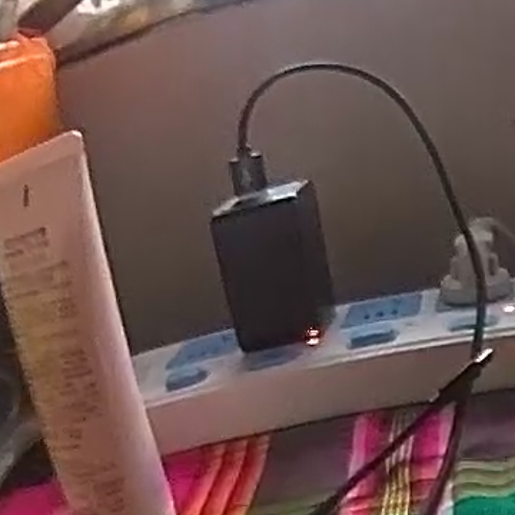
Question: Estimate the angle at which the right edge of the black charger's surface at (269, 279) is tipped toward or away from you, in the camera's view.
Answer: toward me by 5 deg

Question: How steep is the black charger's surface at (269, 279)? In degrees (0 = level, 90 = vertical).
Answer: 89 deg

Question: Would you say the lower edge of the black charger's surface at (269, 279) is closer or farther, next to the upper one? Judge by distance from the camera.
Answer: farther

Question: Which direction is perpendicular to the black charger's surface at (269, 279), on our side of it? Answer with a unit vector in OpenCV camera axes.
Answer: [-0.11, 0.23, -0.97]

